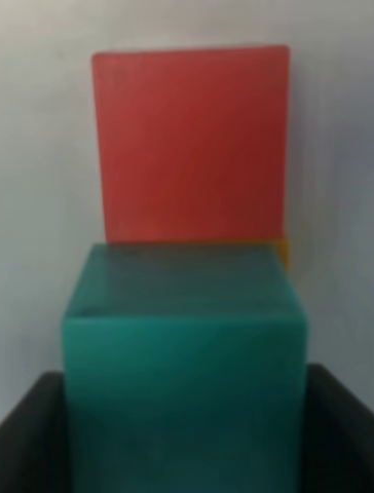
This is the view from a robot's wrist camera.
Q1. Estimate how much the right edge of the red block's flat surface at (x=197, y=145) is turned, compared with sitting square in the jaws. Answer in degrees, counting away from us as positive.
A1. 0

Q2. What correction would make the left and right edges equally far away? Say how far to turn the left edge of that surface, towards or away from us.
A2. Turn it away from us by 6 degrees

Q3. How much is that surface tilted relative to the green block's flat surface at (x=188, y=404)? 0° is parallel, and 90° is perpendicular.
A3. 2 degrees

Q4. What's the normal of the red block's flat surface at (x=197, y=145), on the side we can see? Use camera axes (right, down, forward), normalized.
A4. x=0.09, y=0.25, z=-0.96

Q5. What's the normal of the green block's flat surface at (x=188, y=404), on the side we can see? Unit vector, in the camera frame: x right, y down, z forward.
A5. x=0.07, y=0.28, z=-0.96

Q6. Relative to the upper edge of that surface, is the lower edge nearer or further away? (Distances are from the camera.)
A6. Further away

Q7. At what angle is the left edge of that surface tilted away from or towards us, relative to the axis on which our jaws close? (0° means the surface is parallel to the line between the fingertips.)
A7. 0 degrees

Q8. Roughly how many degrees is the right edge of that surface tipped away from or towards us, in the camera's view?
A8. Away by 5 degrees

